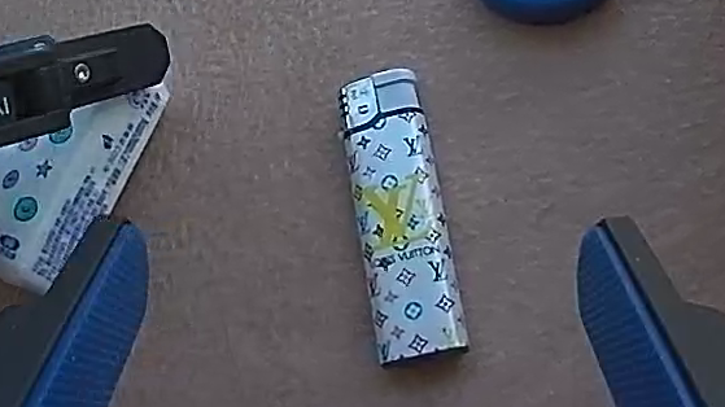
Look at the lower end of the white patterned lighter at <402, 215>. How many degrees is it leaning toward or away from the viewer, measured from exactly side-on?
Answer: 20 deg toward
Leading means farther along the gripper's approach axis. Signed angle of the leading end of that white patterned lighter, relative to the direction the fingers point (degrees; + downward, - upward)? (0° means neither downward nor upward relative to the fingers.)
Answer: -42
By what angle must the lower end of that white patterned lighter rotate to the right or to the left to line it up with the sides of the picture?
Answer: turn it 10 deg left
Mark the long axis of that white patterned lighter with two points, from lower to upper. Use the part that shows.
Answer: <426, 358> and <376, 72>
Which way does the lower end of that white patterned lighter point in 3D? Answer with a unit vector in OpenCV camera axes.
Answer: x=0.14, y=0.93, z=-0.35
